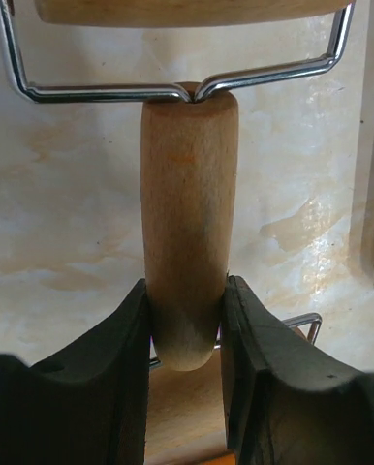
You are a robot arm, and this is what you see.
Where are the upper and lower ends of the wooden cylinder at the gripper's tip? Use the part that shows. x=191, y=92 and x=185, y=370
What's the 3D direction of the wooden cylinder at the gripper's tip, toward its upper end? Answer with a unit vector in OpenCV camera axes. [0.02, -0.87, -0.50]
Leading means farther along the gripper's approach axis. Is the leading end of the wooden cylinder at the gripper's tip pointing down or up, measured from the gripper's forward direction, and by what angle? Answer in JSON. {"direction": "up", "degrees": 70}
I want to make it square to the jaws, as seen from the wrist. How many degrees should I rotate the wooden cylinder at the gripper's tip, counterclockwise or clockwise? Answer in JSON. {"turn": "counterclockwise", "degrees": 1}
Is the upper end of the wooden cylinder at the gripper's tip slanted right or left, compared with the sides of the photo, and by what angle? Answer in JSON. {"direction": "right", "degrees": 1}
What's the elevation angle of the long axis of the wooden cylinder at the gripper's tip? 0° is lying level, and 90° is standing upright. 10 degrees
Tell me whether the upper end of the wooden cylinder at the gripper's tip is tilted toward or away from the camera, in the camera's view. toward
